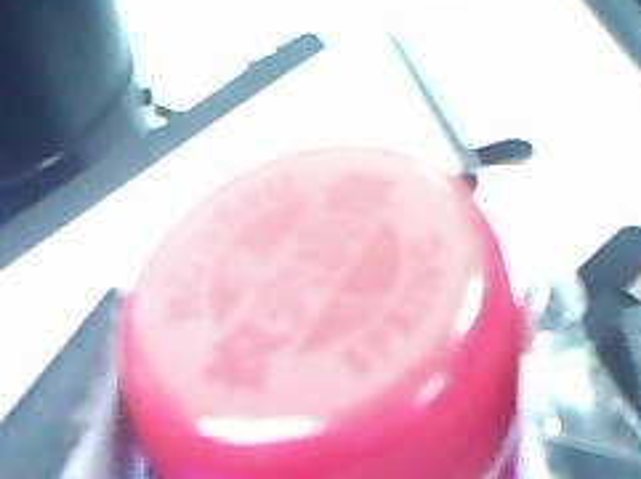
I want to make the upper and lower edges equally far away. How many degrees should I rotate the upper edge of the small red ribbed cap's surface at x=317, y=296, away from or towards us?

Turn it towards us by 40 deg

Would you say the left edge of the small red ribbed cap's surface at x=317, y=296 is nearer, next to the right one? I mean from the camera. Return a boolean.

False

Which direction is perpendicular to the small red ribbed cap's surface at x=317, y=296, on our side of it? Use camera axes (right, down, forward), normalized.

(-0.11, -0.67, -0.73)

